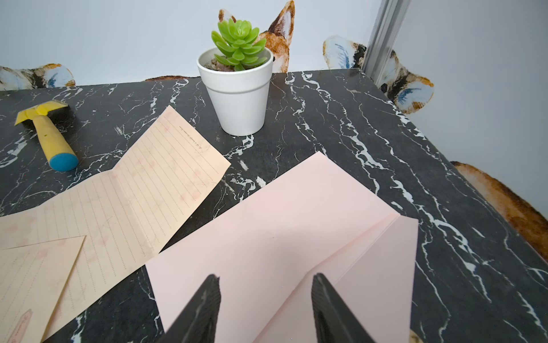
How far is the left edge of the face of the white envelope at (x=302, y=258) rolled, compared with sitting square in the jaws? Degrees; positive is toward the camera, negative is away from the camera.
-1
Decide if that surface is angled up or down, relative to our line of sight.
up
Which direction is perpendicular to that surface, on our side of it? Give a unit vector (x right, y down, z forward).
[0.01, -0.68, -0.73]
